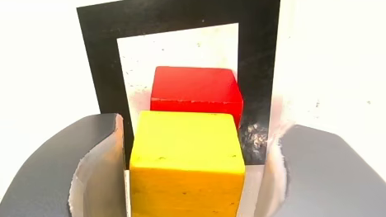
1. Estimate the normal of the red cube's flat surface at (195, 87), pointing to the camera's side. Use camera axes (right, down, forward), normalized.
[0.09, -0.87, -0.48]
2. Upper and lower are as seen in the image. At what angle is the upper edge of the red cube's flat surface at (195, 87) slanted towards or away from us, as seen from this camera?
Away from us by 65°.
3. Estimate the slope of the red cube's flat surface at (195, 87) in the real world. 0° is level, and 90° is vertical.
89°.
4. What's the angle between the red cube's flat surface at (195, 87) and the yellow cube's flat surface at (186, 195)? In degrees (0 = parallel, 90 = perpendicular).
82°.
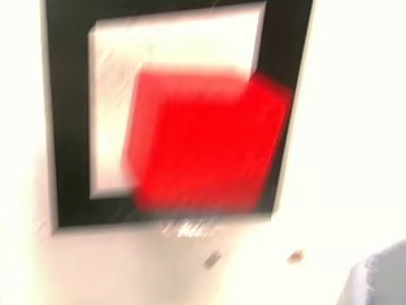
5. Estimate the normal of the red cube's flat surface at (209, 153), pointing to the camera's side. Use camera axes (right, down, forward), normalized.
[0.24, 0.37, -0.90]
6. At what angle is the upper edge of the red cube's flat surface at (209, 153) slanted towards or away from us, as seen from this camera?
Towards us by 23°.
